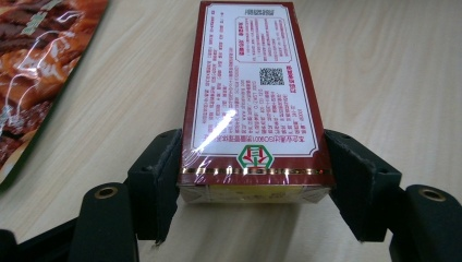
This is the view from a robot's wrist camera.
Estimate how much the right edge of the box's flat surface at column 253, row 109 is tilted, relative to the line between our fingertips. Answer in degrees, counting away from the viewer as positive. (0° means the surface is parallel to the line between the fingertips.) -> 0
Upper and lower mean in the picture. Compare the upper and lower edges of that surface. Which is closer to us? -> Lower.
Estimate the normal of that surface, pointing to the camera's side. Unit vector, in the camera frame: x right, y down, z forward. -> (0.00, -0.52, -0.86)
